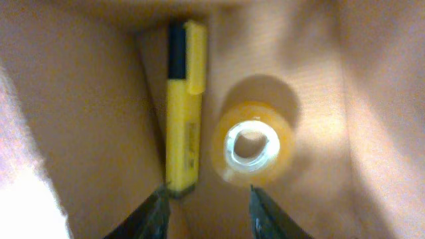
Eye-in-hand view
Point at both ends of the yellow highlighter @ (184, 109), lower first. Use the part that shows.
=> (179, 196) and (189, 20)
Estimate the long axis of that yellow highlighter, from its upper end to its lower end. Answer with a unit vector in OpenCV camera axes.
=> (-0.08, 0.98, 0.19)
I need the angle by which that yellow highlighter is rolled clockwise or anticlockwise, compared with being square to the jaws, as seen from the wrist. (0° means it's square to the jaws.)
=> clockwise by 4°
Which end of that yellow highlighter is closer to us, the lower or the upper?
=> upper
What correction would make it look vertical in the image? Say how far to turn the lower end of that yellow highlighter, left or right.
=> turn it right by 3°
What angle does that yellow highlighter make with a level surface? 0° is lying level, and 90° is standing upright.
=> 2°
